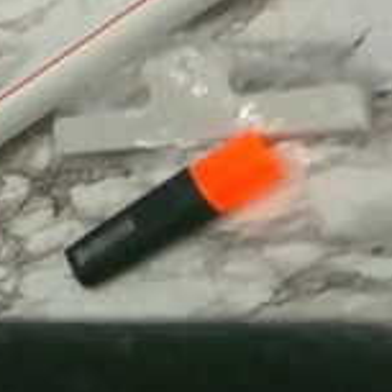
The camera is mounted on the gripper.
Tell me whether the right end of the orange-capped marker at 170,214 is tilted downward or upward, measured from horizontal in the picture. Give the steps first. Ends: right 272,152; left 73,272
Result: upward
